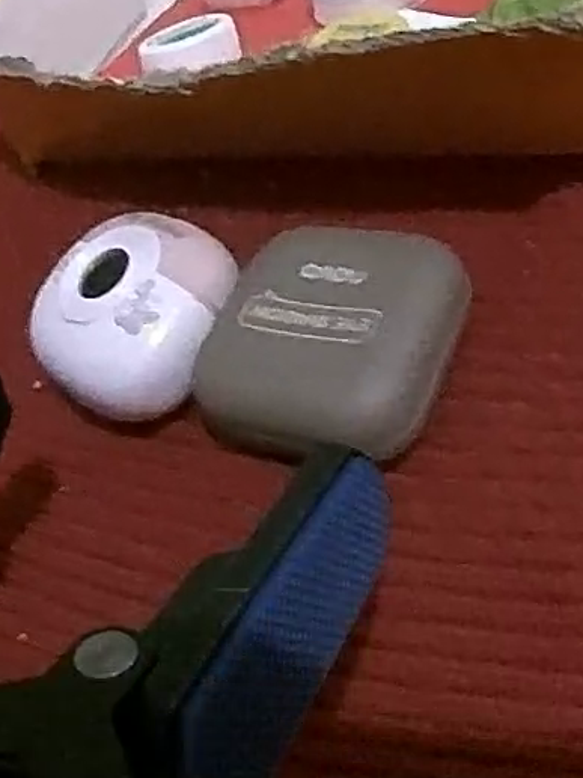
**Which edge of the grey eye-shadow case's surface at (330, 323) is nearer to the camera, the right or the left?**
the right edge

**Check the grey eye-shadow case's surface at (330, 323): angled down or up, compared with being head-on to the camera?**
up

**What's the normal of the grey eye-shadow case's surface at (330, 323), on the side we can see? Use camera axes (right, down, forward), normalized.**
(-0.38, -0.58, -0.72)

